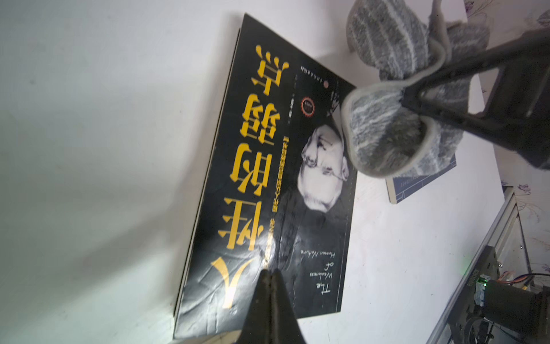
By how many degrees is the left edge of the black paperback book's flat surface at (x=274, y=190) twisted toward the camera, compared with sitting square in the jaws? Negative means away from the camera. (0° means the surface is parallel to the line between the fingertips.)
29
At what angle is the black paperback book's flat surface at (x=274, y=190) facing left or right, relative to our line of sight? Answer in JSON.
{"direction": "right", "degrees": 29}
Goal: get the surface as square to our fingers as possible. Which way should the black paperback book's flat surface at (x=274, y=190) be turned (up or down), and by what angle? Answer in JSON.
{"turn": "down", "degrees": 28}
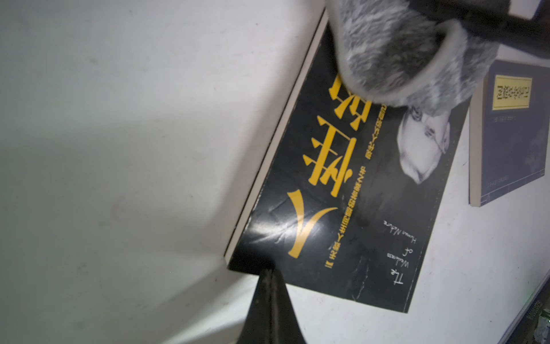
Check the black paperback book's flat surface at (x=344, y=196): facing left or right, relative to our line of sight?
Right
